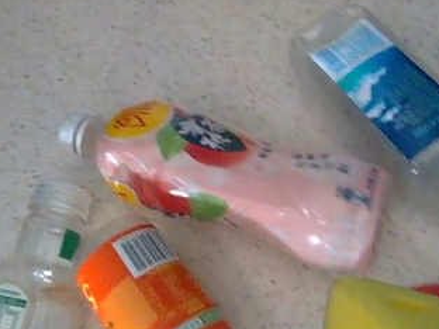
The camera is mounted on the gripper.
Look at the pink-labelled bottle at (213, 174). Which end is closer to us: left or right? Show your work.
Ends: left (62, 124); right (379, 229)
Axis, right to left (right, down, forward): x=-0.91, y=-0.29, z=0.29
Result: right

